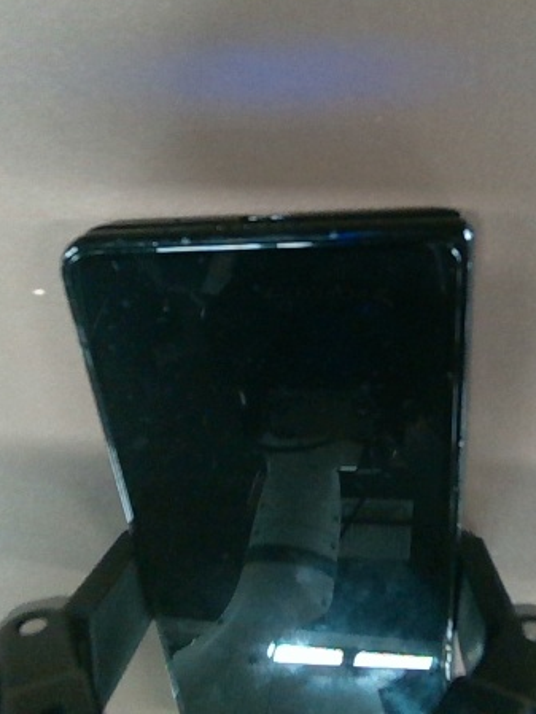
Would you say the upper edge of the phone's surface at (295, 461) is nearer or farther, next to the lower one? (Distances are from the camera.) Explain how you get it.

Normal (right, down, forward): [-0.17, 0.43, -0.89]
Result: Nearer

